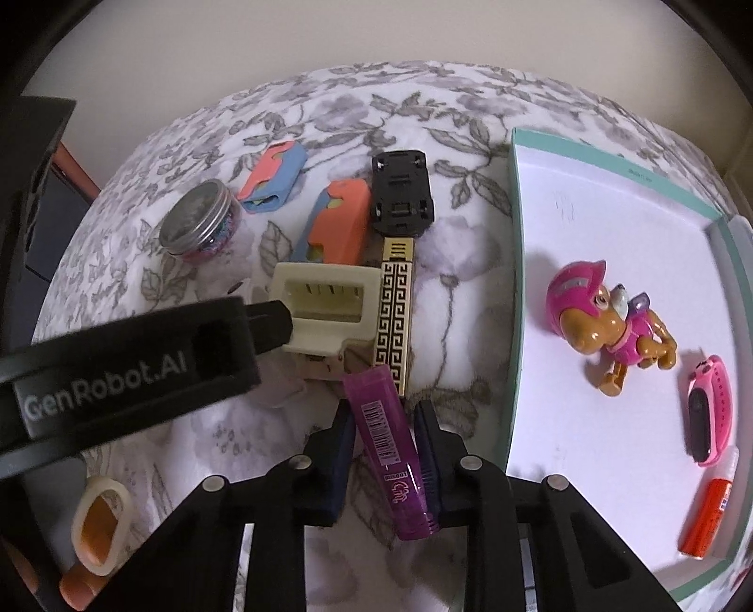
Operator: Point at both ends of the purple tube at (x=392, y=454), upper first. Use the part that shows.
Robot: (x=364, y=369) and (x=421, y=538)
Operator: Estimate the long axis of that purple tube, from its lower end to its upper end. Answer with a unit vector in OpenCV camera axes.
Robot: x=-0.30, y=-0.92, z=0.23
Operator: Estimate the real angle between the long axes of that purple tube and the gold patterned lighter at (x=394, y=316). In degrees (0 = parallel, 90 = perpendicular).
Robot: 21°
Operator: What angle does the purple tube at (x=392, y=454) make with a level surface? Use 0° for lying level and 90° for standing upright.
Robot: 13°
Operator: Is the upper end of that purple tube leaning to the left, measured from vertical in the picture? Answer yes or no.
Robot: Yes
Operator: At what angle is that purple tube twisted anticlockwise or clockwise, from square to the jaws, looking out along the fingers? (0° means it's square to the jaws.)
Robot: 19° anticlockwise
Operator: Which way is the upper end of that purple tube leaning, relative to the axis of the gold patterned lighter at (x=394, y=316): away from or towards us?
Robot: Towards
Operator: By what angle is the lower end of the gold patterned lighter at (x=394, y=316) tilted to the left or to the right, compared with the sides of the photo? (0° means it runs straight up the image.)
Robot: 1° left
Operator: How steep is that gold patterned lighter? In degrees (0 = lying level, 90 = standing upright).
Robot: 1°
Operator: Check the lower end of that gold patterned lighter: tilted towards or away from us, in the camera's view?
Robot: Towards
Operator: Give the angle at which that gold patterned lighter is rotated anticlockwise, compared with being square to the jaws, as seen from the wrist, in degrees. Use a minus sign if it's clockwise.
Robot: -2
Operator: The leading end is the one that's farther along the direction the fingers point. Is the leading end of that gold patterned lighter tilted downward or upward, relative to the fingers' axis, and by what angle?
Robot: 57° up
